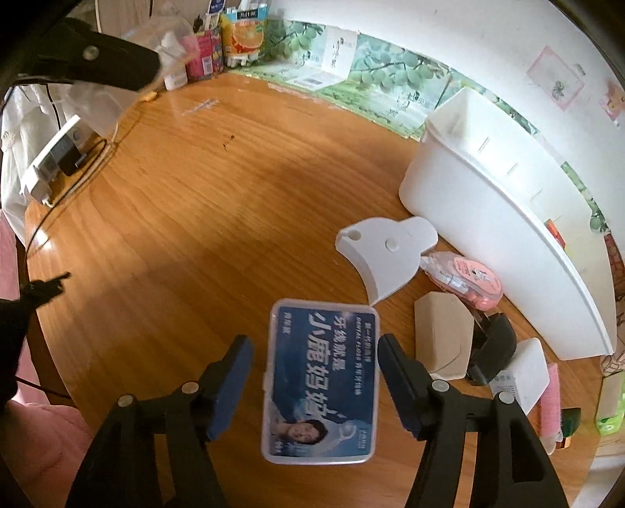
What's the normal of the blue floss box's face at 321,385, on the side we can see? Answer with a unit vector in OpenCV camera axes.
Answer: [0.09, -0.50, -0.86]
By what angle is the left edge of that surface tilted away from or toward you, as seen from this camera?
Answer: 7° toward
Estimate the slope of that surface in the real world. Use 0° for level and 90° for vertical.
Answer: 3°
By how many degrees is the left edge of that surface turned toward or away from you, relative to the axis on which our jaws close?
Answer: 6° toward
